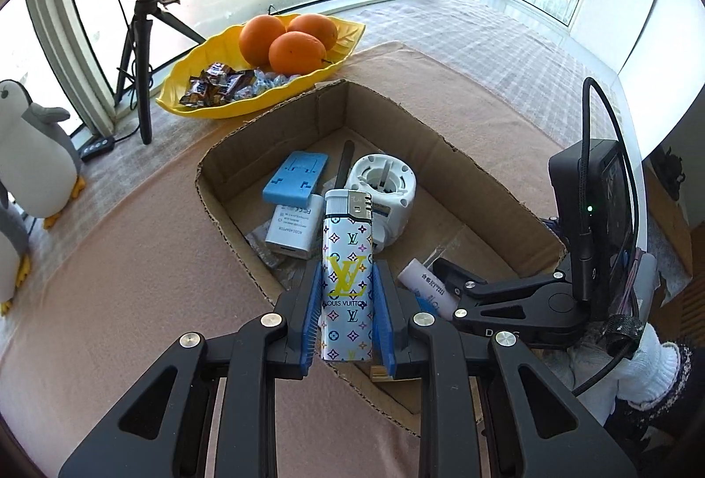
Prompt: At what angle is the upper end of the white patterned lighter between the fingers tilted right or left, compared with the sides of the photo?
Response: right by 1 degree

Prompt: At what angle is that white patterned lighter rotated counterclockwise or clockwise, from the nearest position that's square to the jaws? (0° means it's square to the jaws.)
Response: clockwise by 1 degree

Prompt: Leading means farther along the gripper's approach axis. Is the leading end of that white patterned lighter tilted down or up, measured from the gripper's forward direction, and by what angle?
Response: up by 52 degrees

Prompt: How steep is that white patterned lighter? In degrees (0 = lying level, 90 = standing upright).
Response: 9 degrees

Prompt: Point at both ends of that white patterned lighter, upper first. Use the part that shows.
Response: [348, 189] and [346, 362]

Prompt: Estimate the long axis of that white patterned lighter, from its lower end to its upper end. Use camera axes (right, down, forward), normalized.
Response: [0.01, -0.97, 0.25]

